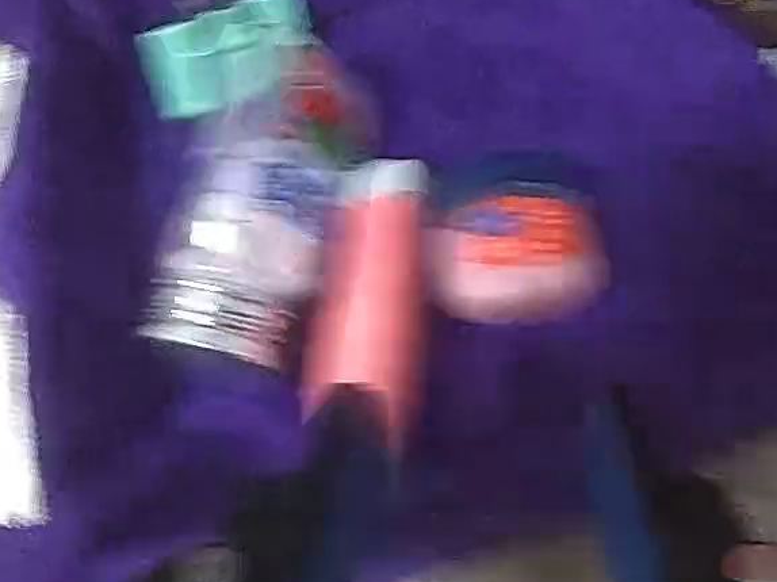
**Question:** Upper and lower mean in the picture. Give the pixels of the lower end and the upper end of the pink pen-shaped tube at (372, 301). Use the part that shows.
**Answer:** (358, 444) and (389, 158)

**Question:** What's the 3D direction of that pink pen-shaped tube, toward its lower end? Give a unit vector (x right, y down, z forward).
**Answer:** (-0.09, 0.87, -0.48)

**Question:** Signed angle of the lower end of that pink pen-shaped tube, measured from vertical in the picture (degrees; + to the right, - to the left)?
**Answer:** -6

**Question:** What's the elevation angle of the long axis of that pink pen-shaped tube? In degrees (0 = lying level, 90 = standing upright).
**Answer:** 2 degrees

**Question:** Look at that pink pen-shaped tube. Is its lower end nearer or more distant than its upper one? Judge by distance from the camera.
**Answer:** Nearer

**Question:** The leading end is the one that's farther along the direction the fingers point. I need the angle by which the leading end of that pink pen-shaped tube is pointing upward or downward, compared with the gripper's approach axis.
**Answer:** 39 degrees upward

